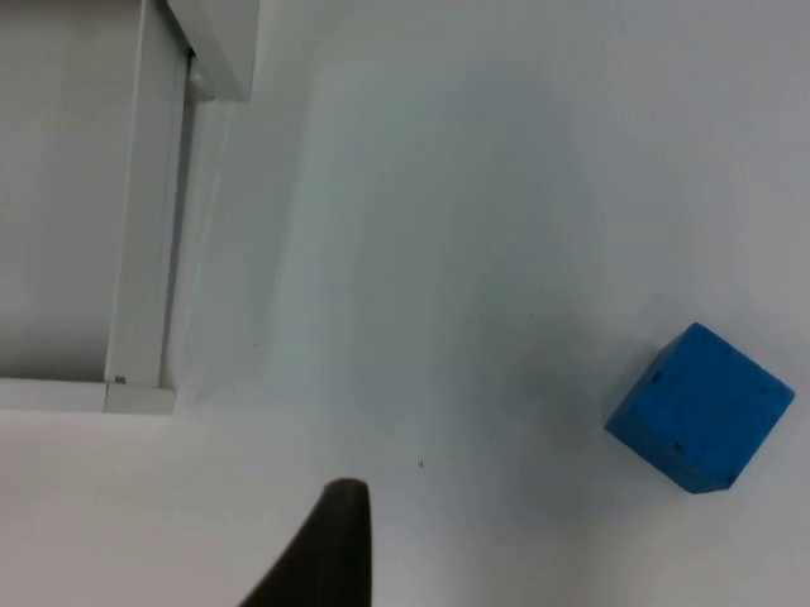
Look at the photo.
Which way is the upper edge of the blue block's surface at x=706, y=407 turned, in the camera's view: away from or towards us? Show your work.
Normal (right, down, forward): [-0.10, -0.31, -0.95]
Result: Away.
